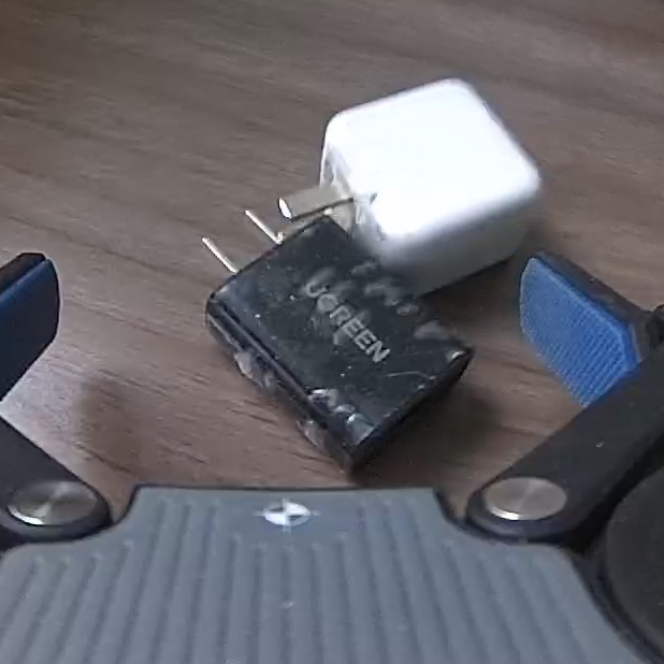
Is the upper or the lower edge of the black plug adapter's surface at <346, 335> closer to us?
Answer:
lower
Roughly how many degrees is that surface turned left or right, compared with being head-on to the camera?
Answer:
right by 9 degrees
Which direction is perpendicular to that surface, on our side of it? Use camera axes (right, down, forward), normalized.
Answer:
(0.12, -0.44, -0.89)
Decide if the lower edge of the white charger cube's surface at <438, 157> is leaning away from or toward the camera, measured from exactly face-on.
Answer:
toward
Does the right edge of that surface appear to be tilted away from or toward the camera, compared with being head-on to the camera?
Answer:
away
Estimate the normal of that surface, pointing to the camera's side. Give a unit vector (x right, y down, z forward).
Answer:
(0.08, -0.42, -0.90)
